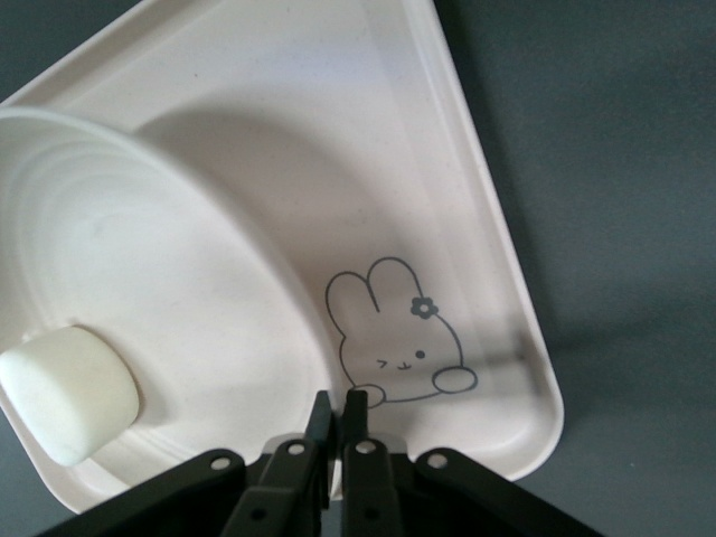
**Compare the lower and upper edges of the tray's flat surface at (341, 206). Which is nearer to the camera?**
the upper edge

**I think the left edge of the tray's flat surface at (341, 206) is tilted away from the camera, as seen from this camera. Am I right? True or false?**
true

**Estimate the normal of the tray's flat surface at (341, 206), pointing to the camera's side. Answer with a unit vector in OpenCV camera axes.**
(-0.30, 0.27, -0.92)

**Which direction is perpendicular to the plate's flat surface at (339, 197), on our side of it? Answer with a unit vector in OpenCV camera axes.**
(-0.30, 0.27, -0.92)

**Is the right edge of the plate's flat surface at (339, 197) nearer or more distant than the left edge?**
nearer

